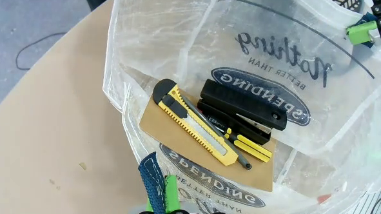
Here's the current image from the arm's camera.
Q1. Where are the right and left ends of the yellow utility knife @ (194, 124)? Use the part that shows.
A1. (233, 163) and (154, 86)

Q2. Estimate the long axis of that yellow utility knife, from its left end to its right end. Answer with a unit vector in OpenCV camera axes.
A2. x=0.72, y=0.69, z=0.02

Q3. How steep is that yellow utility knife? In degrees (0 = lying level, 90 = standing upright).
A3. 3°

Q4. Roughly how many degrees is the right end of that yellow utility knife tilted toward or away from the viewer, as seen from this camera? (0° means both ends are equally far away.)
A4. 5° away

